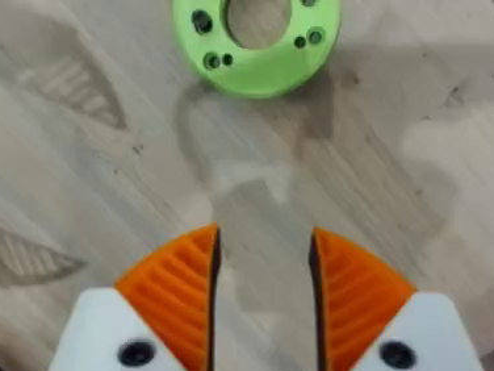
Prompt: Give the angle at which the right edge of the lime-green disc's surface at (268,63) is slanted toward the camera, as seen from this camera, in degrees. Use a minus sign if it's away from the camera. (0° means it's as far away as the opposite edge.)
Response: 3

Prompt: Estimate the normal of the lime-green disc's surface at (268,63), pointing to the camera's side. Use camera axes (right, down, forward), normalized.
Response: x=-0.09, y=0.26, z=-0.96

